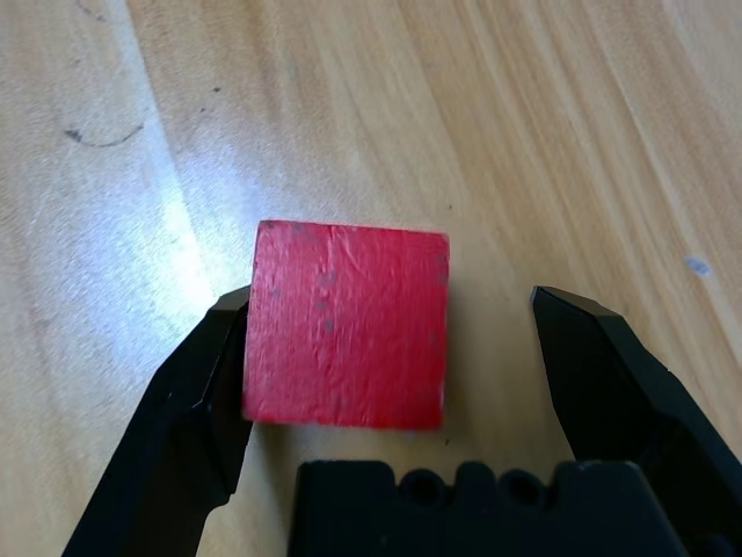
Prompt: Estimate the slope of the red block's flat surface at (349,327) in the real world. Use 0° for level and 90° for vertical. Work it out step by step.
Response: Normal (right, down, forward): [0.01, -0.08, -1.00]
Up: [0.05, -0.14, -0.99]
Result: 4°

